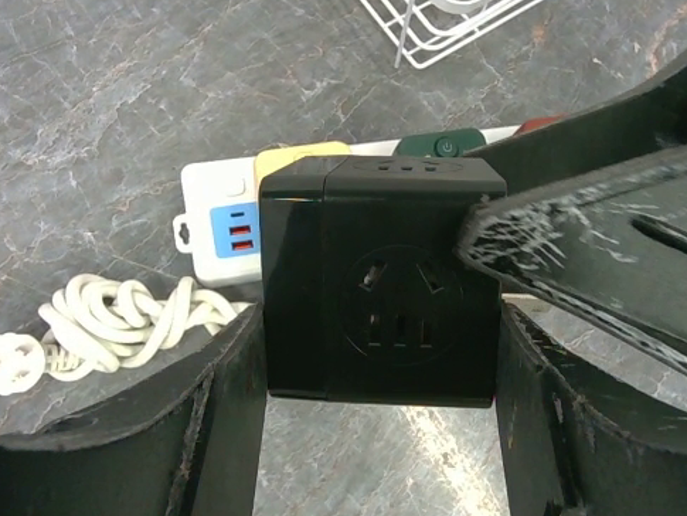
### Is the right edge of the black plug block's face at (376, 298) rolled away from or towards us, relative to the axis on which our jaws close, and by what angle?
Towards us by 1 degree

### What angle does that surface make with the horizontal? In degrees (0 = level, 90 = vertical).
31 degrees

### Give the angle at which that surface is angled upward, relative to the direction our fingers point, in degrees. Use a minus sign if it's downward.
37

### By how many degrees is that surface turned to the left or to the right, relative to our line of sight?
To the left by 3 degrees

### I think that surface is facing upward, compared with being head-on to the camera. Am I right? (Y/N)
N

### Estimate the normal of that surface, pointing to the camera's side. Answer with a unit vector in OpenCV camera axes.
[-0.11, 0.24, -0.97]

